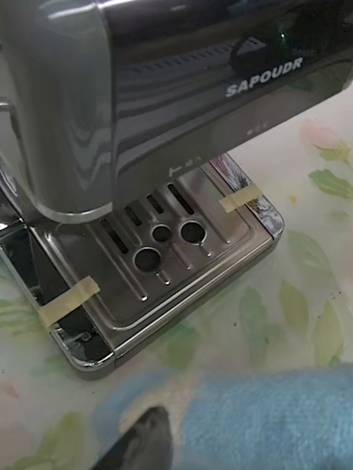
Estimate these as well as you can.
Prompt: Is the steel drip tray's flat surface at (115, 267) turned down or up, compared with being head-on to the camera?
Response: up

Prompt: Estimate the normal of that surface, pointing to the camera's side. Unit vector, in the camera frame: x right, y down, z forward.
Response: [0.07, -0.39, -0.92]

